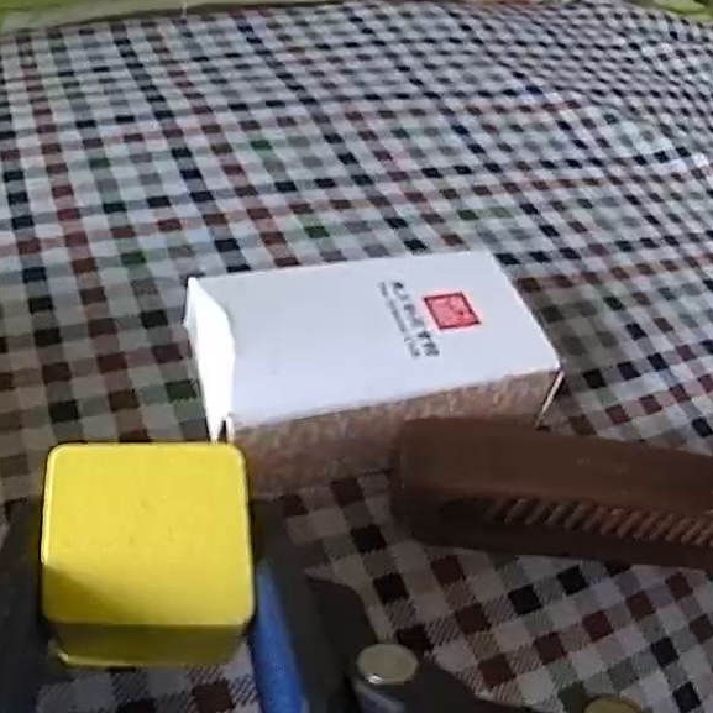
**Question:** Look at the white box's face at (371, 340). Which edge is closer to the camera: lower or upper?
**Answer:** the lower edge

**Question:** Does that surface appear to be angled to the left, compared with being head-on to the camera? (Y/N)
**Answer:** N

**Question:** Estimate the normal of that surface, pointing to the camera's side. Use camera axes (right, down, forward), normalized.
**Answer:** (0.18, -0.65, -0.74)

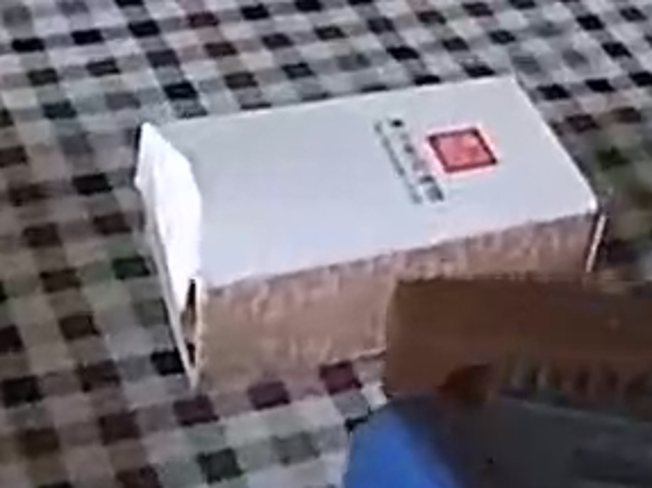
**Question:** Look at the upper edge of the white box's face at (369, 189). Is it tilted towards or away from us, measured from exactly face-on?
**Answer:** away from us

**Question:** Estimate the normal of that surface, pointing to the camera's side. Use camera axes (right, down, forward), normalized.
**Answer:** (0.13, -0.70, -0.70)

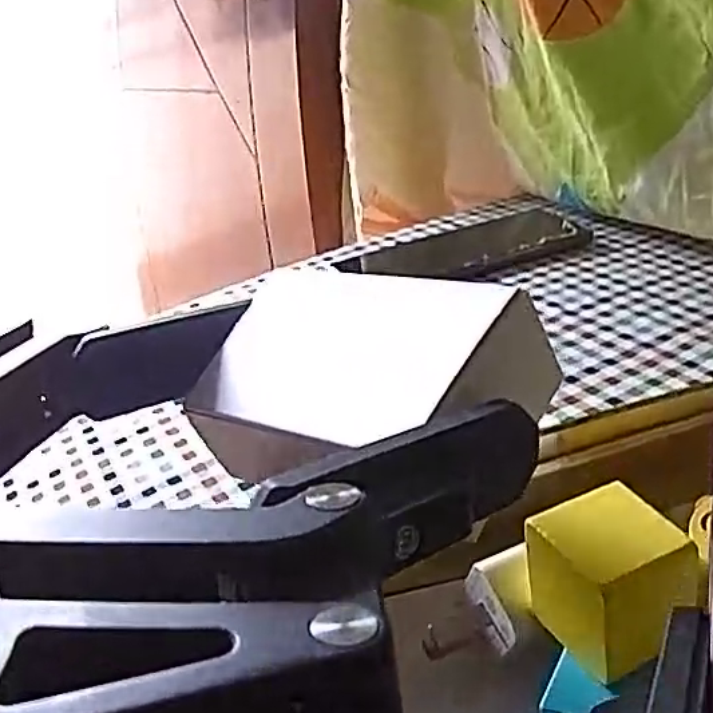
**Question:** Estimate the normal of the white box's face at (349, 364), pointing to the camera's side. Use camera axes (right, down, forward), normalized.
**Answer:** (-0.51, -0.65, -0.55)

